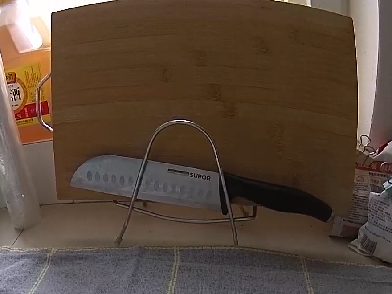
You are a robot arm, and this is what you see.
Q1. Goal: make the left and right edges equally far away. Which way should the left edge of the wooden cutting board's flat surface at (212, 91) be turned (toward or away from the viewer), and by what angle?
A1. 0 deg

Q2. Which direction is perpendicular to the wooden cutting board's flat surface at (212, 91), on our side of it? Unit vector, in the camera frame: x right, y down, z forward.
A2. [-0.04, 0.00, -1.00]

